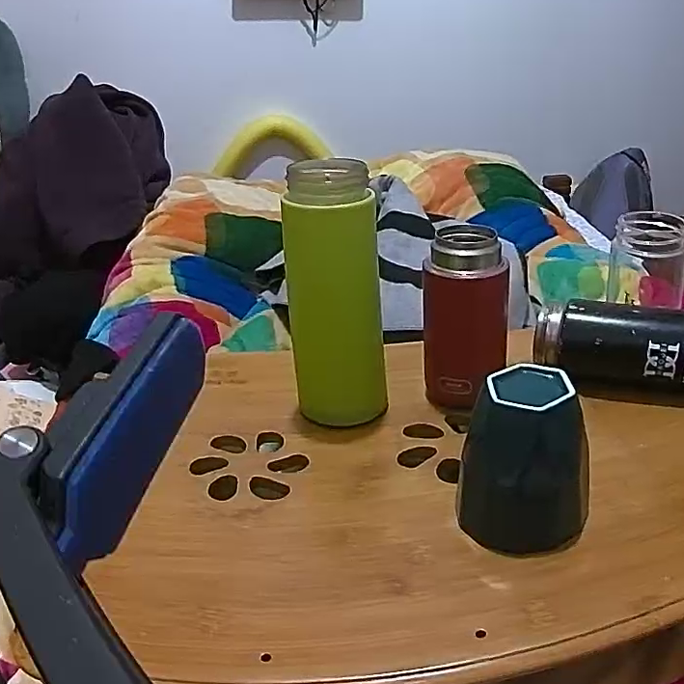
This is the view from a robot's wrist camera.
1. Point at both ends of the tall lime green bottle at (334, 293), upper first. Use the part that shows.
(330, 159) and (343, 426)
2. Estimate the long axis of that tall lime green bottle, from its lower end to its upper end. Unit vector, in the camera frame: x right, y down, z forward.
[-0.04, -0.89, -0.46]
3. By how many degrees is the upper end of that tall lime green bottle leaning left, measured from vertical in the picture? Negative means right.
3
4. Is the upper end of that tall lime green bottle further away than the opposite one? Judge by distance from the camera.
No
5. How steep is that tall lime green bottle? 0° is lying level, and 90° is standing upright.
90 degrees
